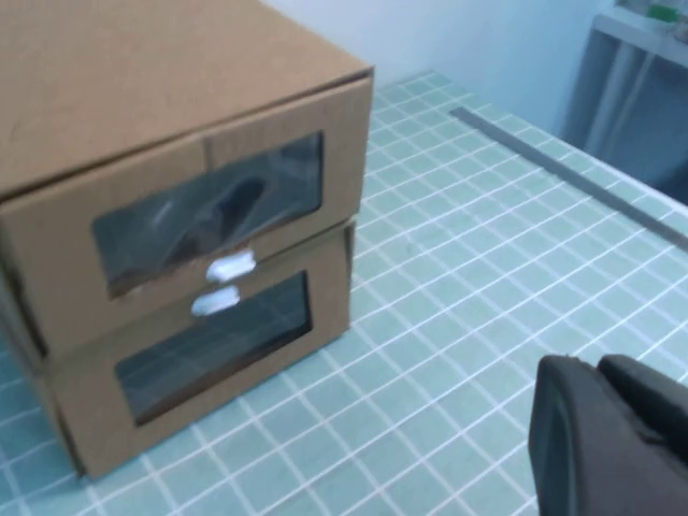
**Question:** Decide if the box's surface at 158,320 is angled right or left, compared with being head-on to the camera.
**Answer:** right

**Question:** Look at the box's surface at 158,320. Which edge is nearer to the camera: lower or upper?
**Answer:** the upper edge

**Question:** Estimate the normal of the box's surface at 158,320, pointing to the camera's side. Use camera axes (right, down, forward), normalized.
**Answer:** [0.64, 0.52, -0.56]

